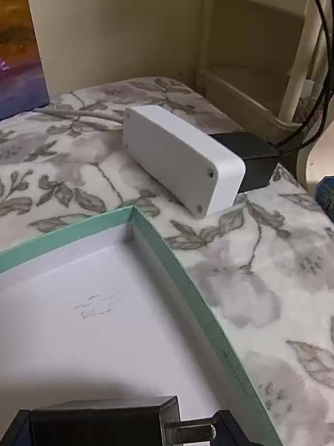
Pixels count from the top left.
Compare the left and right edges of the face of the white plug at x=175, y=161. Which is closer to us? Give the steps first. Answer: Normal (right, down, forward): (-0.79, 0.28, -0.54)
Result: right
